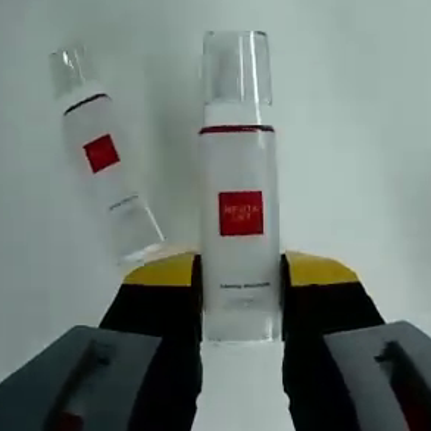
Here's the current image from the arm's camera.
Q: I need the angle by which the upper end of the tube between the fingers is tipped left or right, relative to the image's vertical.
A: 1 degree left
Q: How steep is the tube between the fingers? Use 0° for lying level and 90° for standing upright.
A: 6 degrees
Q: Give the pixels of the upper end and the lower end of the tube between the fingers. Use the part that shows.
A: (238, 32) and (243, 340)
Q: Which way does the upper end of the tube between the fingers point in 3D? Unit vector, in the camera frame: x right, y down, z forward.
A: [-0.01, -1.00, -0.05]
